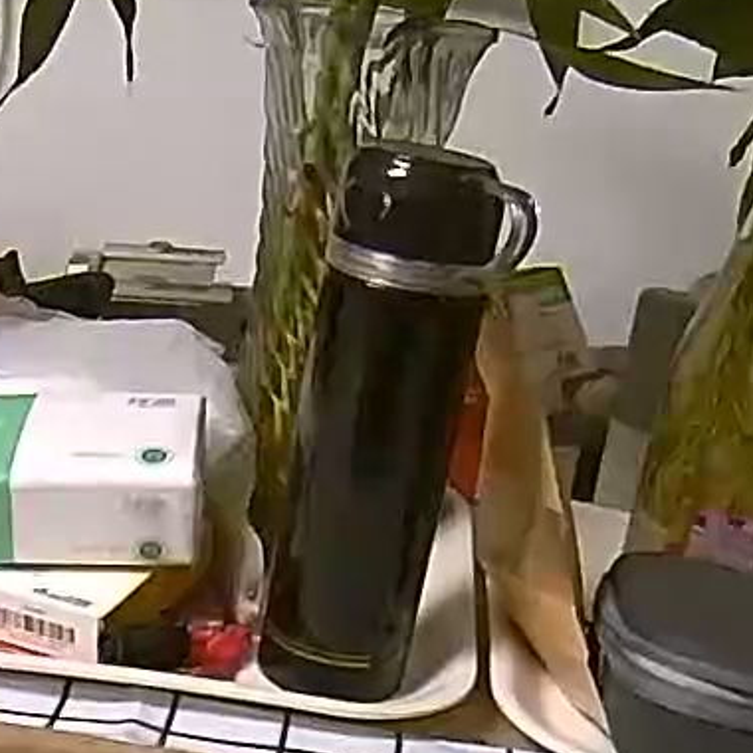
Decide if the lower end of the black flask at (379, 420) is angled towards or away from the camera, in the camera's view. away from the camera
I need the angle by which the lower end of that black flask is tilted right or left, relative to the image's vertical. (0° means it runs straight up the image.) 11 degrees left
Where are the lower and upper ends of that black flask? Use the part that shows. (323, 696) and (434, 148)
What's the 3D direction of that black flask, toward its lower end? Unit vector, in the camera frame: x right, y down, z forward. (-0.18, 0.94, 0.29)
